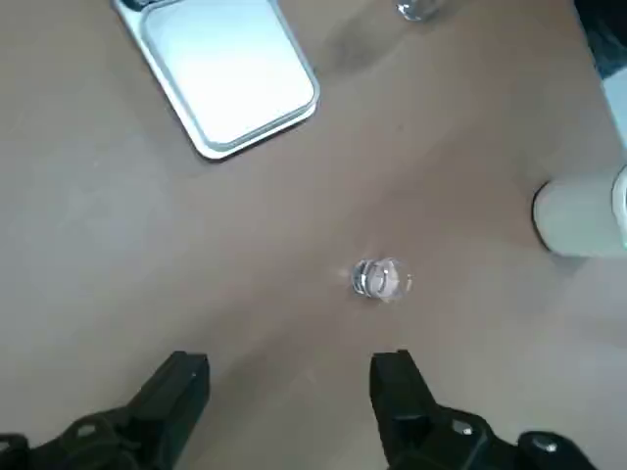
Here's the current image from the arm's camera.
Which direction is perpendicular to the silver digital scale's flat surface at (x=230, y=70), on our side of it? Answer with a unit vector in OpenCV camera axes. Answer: (0.37, 0.00, -0.93)
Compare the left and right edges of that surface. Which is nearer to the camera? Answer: the left edge
